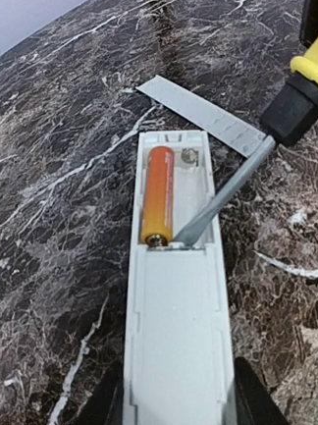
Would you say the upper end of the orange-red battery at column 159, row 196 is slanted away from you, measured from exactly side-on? yes
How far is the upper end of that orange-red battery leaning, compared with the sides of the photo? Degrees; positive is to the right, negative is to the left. 4
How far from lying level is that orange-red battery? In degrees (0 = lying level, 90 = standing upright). 3 deg
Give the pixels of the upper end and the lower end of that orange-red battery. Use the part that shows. column 163, row 146 and column 155, row 247
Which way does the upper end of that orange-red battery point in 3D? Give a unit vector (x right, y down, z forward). [0.06, -0.79, 0.61]
